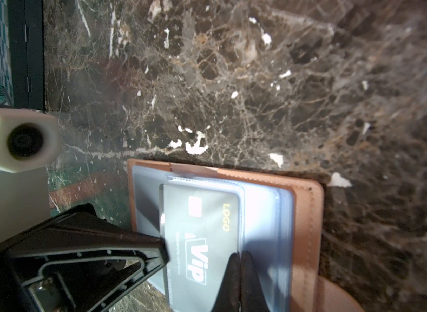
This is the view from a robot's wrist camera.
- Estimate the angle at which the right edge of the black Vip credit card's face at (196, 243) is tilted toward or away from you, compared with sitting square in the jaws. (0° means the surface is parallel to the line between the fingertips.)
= 25° toward me
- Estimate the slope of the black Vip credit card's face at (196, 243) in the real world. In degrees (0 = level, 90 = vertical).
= 7°
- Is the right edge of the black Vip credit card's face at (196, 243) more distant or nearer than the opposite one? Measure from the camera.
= Nearer
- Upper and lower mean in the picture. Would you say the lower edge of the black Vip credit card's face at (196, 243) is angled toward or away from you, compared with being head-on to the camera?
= Away from me
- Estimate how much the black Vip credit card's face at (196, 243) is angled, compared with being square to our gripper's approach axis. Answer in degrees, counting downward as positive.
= -20
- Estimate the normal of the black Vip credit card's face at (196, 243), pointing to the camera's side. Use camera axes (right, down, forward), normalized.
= x=-0.56, y=0.07, z=-0.83
